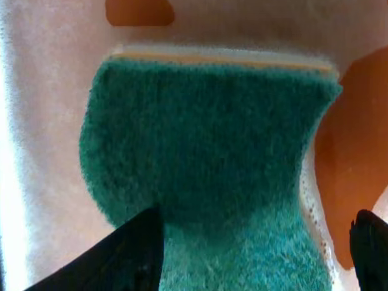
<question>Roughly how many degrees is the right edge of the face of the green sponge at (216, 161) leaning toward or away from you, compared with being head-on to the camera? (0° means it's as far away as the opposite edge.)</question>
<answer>Toward me by 6°.</answer>
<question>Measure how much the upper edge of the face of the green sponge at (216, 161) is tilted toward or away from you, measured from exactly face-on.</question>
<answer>Toward me by 22°.</answer>
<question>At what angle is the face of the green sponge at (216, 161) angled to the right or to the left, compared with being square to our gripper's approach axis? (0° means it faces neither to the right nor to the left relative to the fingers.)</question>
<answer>To the right by 2°.</answer>
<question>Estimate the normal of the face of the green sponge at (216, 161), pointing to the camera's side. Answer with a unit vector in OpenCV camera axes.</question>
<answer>x=-0.16, y=0.33, z=-0.93</answer>
